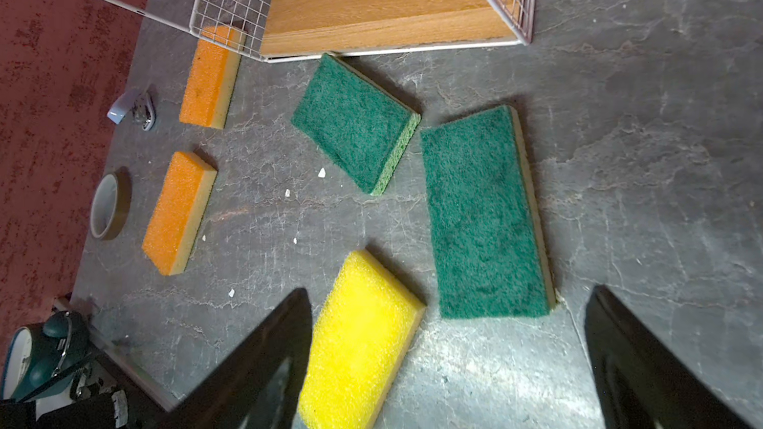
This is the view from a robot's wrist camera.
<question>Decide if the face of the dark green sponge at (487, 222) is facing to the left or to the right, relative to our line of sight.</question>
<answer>left</answer>
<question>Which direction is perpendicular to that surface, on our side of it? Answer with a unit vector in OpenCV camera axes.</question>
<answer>x=-0.66, y=0.00, z=-0.75</answer>
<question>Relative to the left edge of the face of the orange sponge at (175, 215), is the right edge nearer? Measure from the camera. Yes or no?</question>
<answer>yes</answer>
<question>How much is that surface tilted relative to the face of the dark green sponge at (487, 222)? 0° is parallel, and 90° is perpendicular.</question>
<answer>8 degrees</answer>
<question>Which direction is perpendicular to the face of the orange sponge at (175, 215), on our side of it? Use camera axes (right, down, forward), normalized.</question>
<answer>x=-0.55, y=0.05, z=-0.83</answer>
